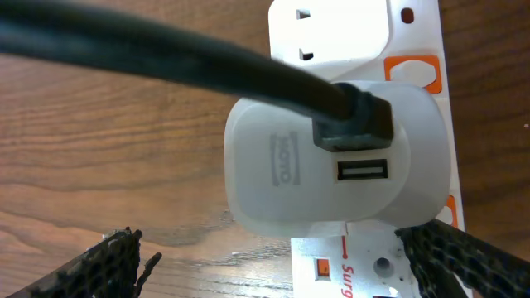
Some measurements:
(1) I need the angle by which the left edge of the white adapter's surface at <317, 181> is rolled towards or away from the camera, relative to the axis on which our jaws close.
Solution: 18° away
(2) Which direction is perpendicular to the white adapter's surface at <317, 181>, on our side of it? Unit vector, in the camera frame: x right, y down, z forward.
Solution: [-0.30, -0.04, -0.95]
